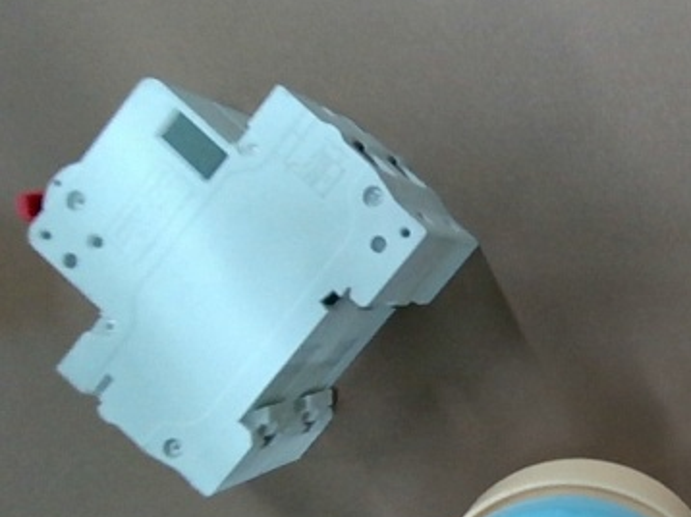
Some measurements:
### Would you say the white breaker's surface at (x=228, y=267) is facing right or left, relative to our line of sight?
Left

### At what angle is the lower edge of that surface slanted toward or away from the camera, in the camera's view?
2 deg toward

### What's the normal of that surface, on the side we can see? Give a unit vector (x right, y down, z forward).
x=-0.44, y=-0.05, z=-0.90

